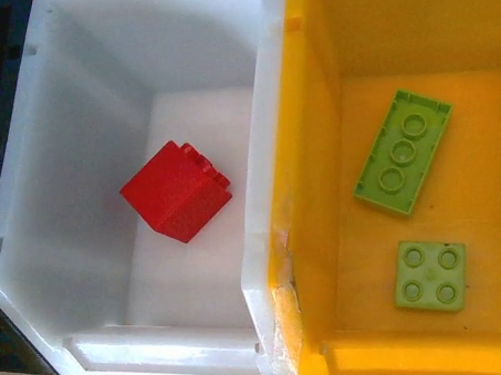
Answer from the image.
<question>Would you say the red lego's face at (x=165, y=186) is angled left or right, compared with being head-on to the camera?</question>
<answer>left</answer>
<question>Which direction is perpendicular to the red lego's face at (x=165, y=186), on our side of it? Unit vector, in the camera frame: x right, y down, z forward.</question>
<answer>x=-0.32, y=-0.30, z=-0.90</answer>
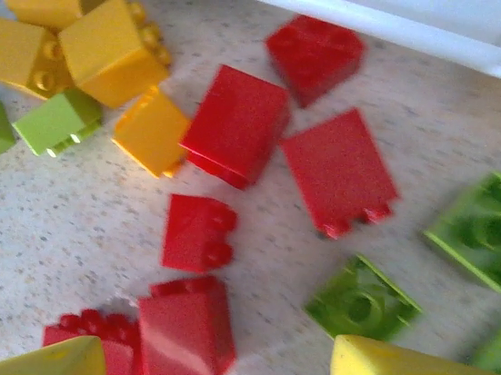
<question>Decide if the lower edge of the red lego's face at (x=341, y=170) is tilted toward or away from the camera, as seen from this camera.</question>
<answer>toward the camera</answer>
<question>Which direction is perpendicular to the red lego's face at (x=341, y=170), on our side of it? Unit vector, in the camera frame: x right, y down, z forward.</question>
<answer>x=-0.18, y=-0.15, z=-0.97</answer>
